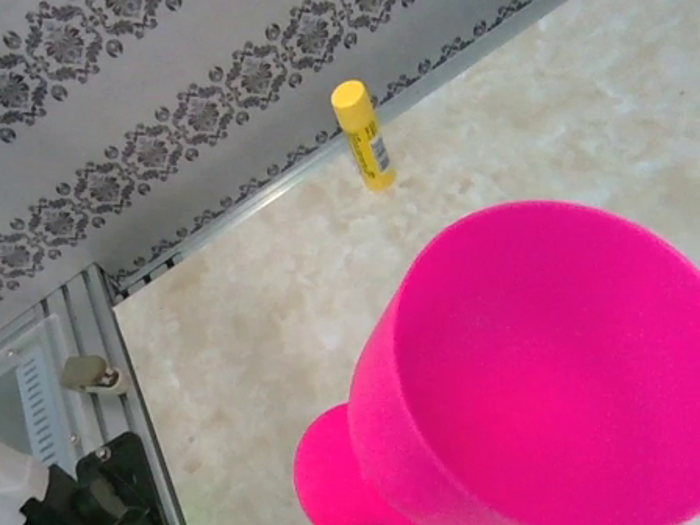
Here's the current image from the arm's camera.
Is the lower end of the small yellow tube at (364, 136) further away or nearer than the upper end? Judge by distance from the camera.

further away

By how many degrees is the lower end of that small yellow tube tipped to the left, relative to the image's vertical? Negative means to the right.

-22

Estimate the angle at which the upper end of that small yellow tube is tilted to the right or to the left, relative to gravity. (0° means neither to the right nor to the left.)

to the left by 1°

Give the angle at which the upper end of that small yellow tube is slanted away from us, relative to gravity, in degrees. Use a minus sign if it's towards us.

2

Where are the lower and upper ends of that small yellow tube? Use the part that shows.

(385, 188) and (342, 83)

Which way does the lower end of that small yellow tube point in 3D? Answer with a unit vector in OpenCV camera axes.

x=0.30, y=0.54, z=0.79

